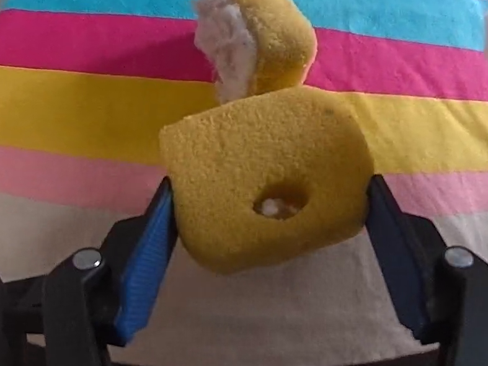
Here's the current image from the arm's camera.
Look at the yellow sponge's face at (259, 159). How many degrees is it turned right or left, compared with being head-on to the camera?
3° right
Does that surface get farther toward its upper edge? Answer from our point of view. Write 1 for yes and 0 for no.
1
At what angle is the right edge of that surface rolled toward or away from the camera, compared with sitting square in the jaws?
4° away from the camera
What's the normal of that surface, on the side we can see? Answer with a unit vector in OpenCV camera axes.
[0.01, -0.37, -0.93]
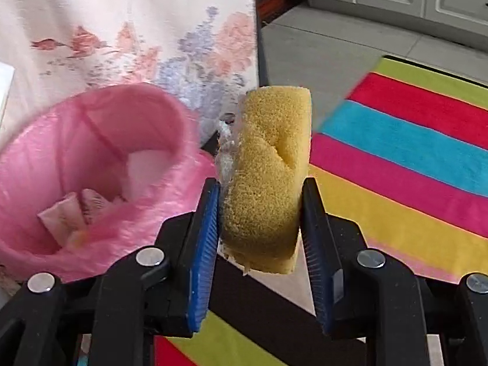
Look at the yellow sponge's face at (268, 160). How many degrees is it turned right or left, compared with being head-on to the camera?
1° left
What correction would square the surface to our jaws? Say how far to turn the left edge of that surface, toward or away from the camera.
turn it 3° toward the camera
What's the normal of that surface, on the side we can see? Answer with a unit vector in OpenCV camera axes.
[-0.07, -0.43, -0.90]
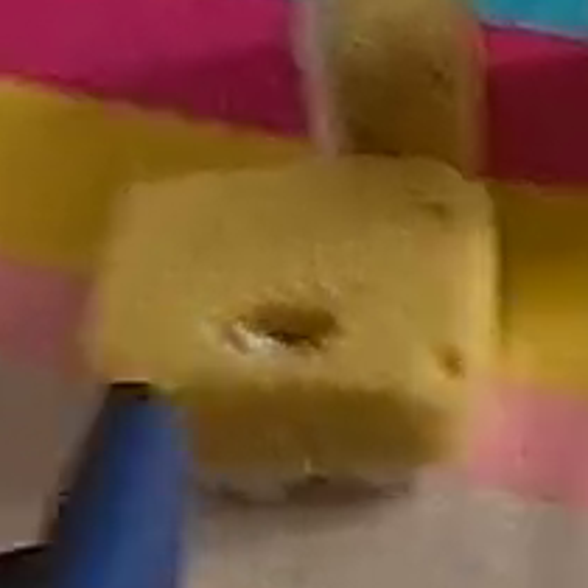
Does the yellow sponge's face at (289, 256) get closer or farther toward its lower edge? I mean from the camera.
closer
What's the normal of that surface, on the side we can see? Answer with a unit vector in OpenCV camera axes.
[-0.17, -0.64, -0.75]
